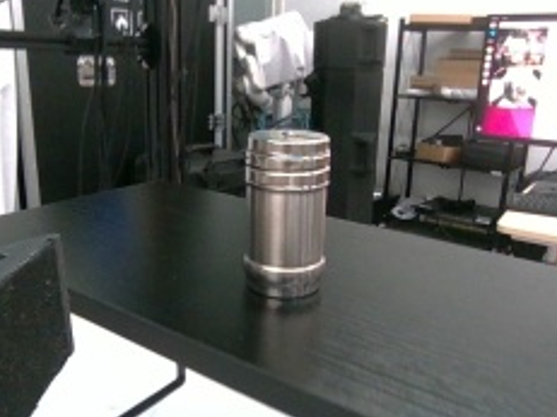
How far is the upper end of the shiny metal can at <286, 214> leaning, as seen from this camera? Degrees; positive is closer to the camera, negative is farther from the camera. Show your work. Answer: Ends: upper <288, 130>; lower <283, 298>
Axis, lower to upper (right, down, forward): (0.03, -0.97, -0.24)
Result: 15
